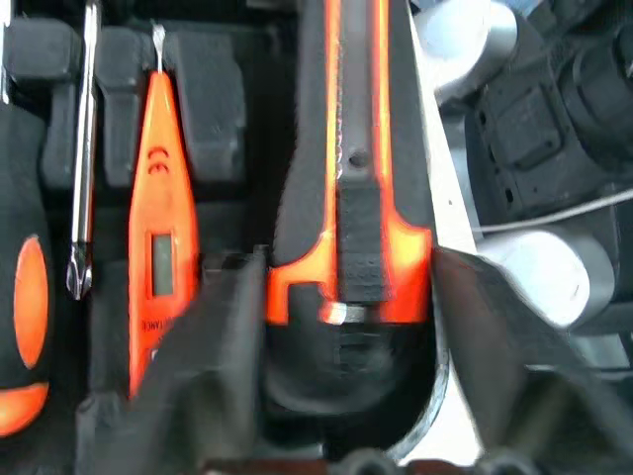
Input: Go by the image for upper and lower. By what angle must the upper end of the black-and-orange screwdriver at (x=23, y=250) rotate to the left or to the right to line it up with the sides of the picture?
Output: Turn it 2° right.
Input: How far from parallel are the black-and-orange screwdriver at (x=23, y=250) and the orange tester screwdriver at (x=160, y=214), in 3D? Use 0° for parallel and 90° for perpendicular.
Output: 7°.
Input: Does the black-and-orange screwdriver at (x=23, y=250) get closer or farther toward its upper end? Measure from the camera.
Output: Farther.
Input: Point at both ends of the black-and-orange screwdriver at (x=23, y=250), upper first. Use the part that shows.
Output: (x=19, y=71) and (x=28, y=430)
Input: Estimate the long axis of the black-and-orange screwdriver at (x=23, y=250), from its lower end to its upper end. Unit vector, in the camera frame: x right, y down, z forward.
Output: (-0.22, -0.94, 0.25)
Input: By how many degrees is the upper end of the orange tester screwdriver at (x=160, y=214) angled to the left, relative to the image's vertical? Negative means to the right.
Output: -1
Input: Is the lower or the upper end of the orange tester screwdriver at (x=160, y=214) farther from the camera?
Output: Upper.
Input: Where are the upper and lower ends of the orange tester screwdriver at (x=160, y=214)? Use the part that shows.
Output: (x=165, y=27) and (x=157, y=394)
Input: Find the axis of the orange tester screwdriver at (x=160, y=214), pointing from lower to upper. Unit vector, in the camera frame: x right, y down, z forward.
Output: (-0.10, -0.95, 0.31)
